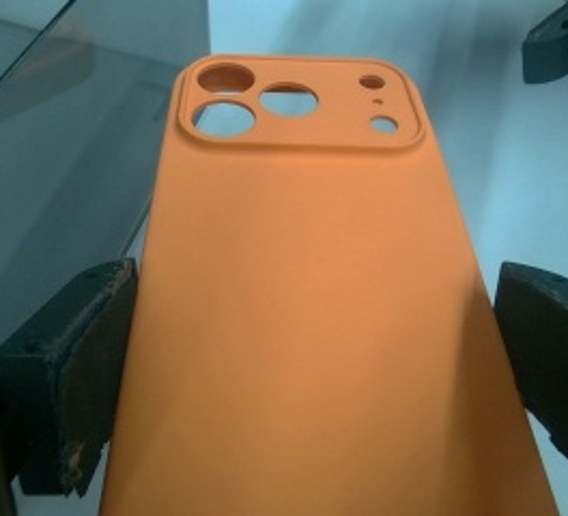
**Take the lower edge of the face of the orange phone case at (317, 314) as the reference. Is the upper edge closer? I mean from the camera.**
no

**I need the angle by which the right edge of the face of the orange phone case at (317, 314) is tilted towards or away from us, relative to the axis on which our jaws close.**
2 deg away

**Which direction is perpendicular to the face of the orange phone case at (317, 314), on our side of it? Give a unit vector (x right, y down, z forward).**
[0.05, -0.56, -0.83]

